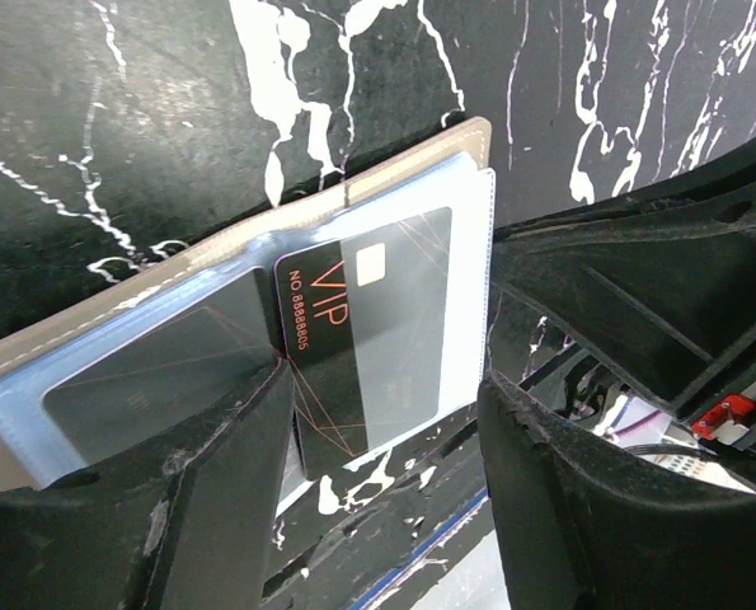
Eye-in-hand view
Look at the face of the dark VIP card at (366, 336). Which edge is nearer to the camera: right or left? Left
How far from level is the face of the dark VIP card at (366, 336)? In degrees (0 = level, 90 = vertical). 6°
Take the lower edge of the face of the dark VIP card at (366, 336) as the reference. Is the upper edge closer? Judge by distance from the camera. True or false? True
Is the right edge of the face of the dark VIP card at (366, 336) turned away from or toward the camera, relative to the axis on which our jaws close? Away
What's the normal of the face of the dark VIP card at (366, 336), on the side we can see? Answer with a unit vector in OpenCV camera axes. x=0.58, y=0.46, z=-0.67
